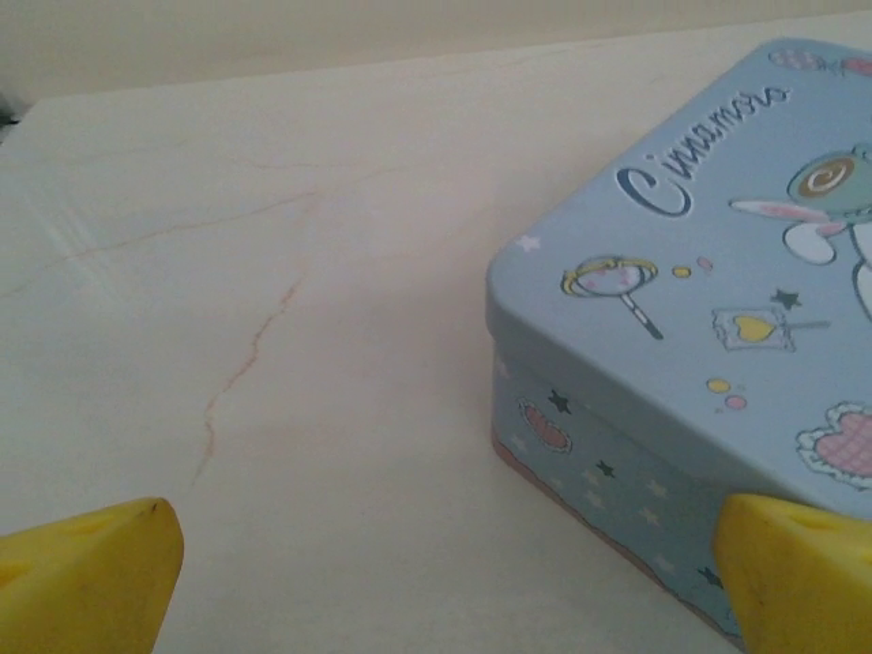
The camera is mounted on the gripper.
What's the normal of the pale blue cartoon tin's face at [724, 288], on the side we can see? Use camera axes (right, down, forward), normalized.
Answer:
(-0.06, -0.64, -0.77)
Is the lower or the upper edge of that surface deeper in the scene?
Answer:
Upper
